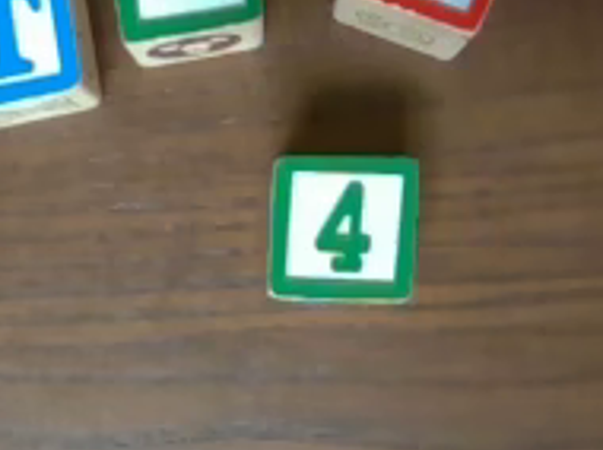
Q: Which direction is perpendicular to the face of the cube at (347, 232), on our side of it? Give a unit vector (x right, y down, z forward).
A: x=0.03, y=-0.03, z=-1.00
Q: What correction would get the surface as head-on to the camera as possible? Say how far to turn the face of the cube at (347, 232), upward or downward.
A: turn it 1° downward
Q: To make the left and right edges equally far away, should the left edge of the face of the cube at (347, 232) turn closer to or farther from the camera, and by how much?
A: turn it 4° farther from the camera
